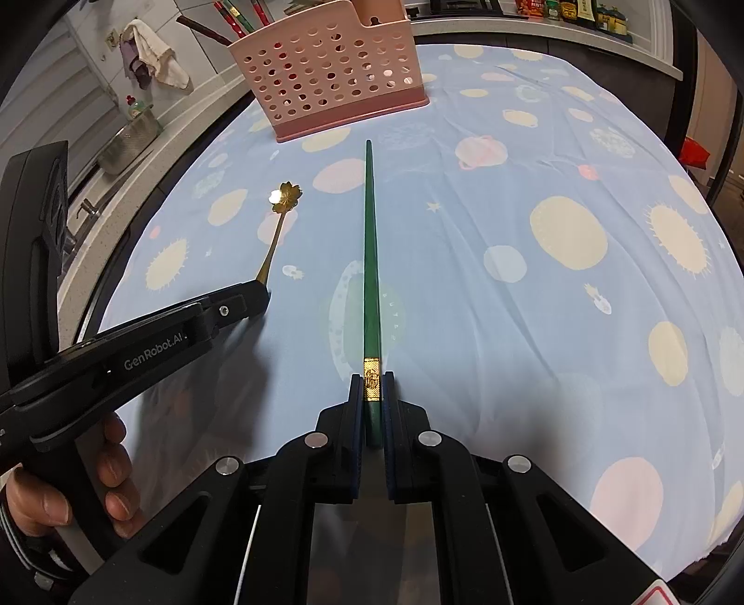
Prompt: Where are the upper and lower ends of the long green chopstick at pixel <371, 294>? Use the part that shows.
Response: <368, 140> and <374, 448>

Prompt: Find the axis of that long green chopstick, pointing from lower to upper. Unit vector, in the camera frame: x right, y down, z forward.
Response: [-0.02, -0.85, 0.52]

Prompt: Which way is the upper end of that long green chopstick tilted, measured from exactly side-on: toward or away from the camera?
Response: away

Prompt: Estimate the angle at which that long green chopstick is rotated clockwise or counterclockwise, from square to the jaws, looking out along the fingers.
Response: counterclockwise by 2 deg

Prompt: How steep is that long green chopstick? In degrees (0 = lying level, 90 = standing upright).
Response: 1 deg

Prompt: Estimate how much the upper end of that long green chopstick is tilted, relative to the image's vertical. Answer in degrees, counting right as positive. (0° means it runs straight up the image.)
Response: -1

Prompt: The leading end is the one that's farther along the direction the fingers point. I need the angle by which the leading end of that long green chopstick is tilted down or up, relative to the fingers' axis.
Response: up by 46 deg

